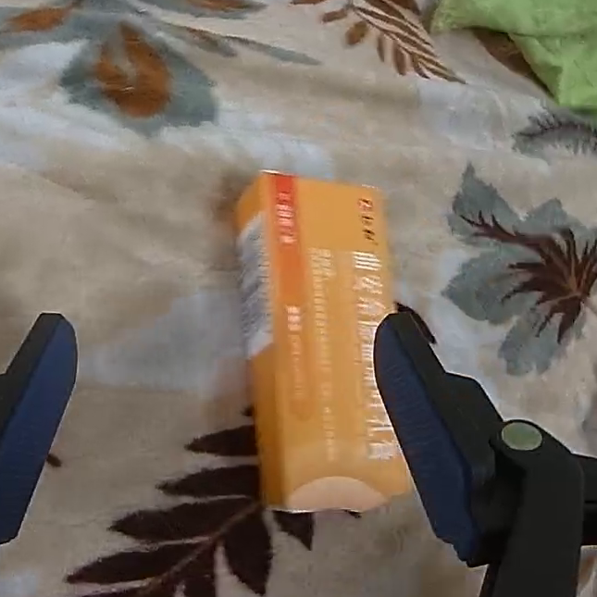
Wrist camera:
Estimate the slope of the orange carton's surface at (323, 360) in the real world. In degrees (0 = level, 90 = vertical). 13 deg.
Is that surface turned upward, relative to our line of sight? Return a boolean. True
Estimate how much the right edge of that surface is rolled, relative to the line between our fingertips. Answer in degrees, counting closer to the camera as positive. -11
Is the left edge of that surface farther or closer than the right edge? Closer.
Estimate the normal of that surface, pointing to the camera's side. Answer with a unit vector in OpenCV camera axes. [0.32, -0.31, -0.90]
